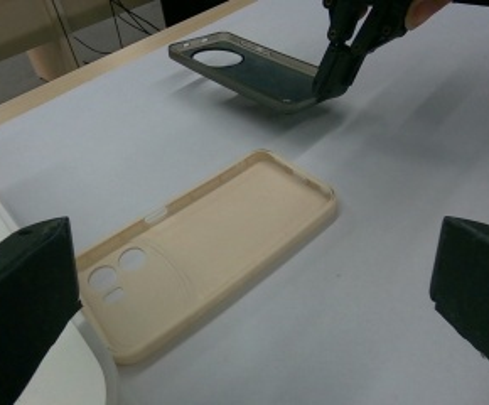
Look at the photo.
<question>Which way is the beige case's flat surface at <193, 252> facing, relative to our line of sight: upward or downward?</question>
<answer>Up.</answer>
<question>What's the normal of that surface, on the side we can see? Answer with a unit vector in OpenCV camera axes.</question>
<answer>x=-0.06, y=-0.71, z=-0.71</answer>
